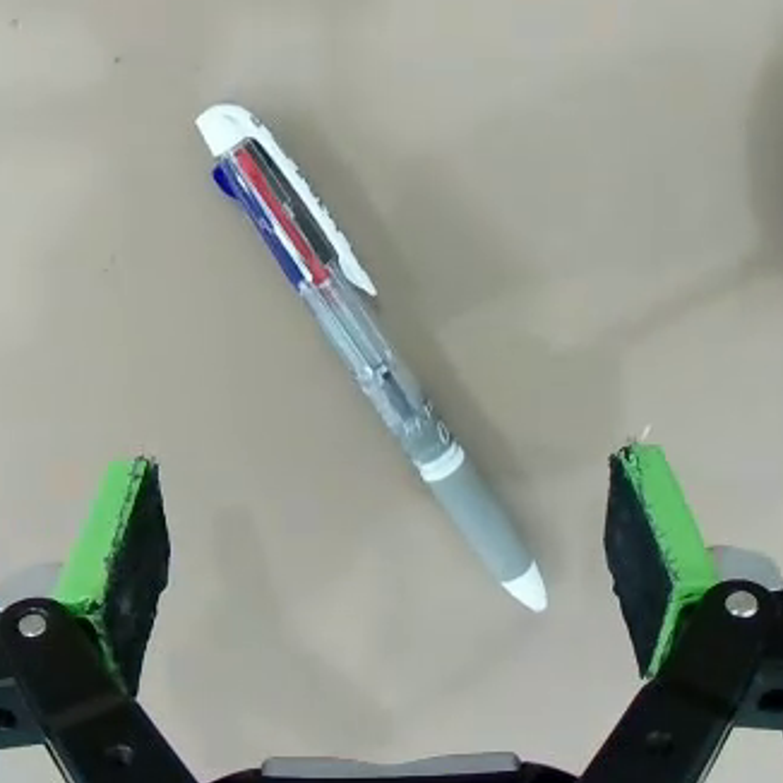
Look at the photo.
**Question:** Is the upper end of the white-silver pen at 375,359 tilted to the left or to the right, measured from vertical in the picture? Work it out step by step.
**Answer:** Ends: upper 216,103; lower 538,613
Result: Left.

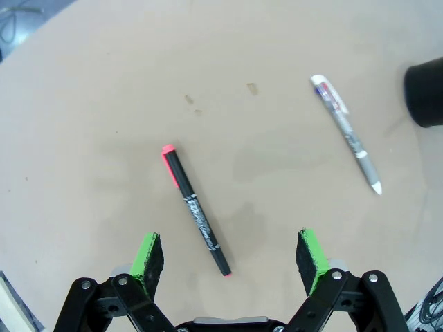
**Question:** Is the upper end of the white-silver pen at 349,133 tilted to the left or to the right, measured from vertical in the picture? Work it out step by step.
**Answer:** Ends: upper 314,75; lower 379,195
Result: Left.

